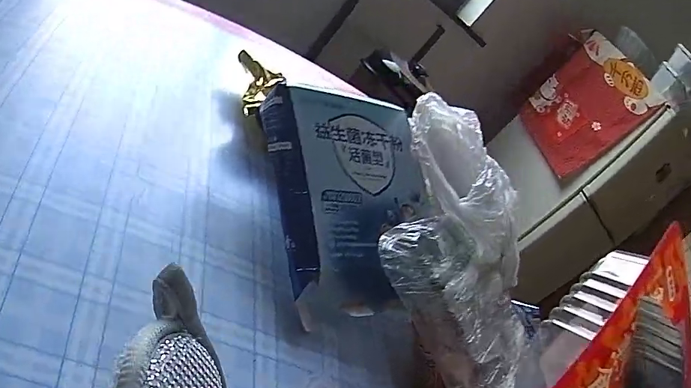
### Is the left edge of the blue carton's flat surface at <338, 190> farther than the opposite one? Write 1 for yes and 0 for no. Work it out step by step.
Normal (right, down, forward): x=0.56, y=-0.33, z=-0.76
Result: 0

